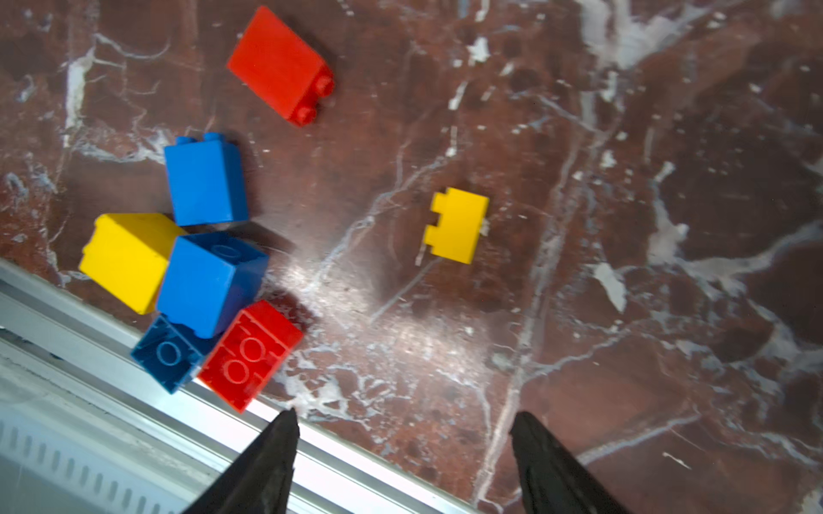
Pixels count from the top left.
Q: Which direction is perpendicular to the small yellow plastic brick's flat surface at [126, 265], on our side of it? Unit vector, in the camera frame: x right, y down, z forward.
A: [-0.04, 0.13, -0.99]
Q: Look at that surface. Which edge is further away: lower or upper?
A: lower
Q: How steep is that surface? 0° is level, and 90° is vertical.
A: 1 degree
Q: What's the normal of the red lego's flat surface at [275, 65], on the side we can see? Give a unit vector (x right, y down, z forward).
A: [-0.06, 0.15, -0.99]
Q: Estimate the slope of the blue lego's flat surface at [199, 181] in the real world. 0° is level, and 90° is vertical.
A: 1 degree
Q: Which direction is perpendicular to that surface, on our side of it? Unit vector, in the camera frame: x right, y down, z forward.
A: [-0.05, 0.14, -0.99]
